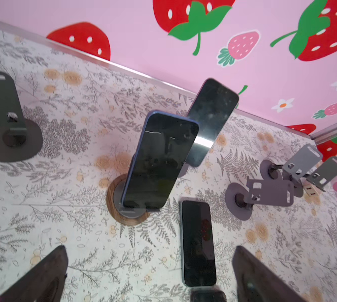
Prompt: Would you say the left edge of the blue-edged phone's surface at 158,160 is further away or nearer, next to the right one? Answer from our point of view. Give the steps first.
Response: Normal (right, down, forward): x=0.31, y=0.52, z=-0.79
Result: nearer

